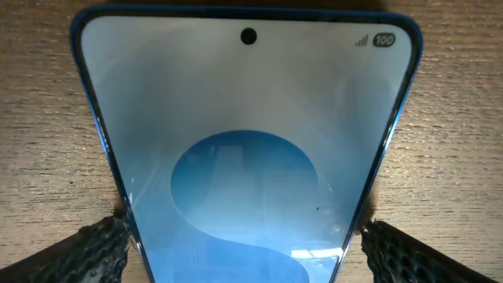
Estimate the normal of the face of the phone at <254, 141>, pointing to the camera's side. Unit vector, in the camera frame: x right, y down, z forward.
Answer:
x=0.02, y=0.54, z=-0.84
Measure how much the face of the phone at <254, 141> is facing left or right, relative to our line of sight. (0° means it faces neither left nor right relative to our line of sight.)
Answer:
right by 2 degrees
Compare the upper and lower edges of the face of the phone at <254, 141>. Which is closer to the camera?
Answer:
upper
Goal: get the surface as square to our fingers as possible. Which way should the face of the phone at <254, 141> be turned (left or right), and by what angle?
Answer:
turn it left by 2 degrees
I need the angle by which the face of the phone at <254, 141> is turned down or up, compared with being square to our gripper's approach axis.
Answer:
down by 6 degrees
